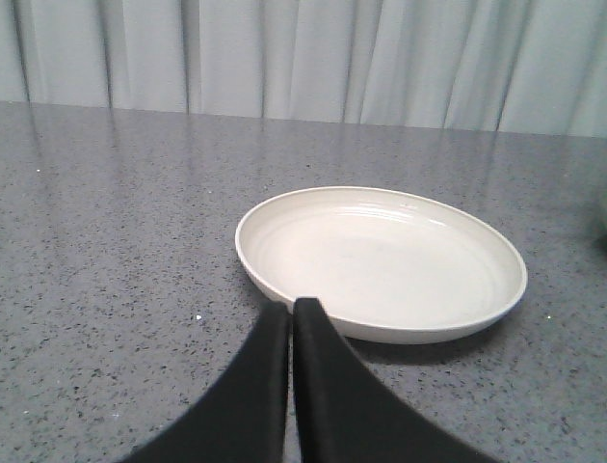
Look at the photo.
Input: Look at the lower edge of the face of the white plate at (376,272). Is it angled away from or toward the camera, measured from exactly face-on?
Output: Toward
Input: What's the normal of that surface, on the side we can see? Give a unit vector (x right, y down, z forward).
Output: (0.06, -0.87, -0.49)
